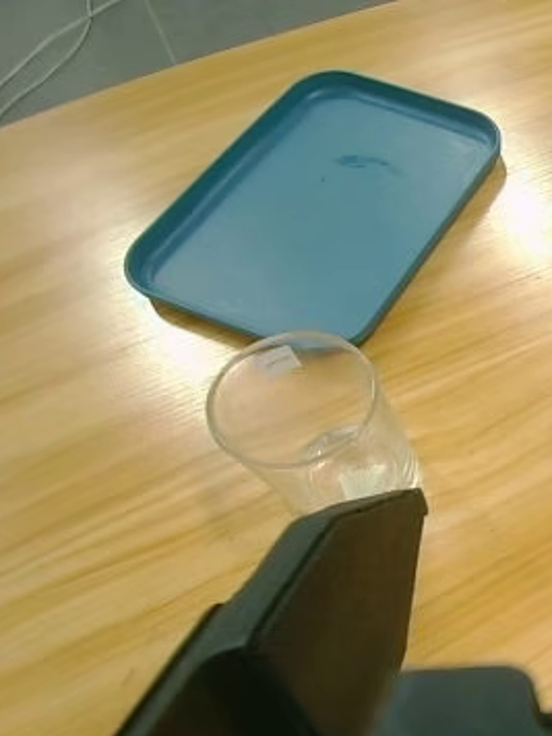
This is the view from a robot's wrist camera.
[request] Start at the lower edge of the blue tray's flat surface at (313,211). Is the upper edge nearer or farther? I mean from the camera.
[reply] farther
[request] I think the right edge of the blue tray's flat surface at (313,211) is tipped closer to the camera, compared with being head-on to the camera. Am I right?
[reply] yes
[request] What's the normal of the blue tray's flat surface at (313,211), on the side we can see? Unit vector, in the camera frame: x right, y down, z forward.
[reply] [-0.39, -0.57, -0.72]
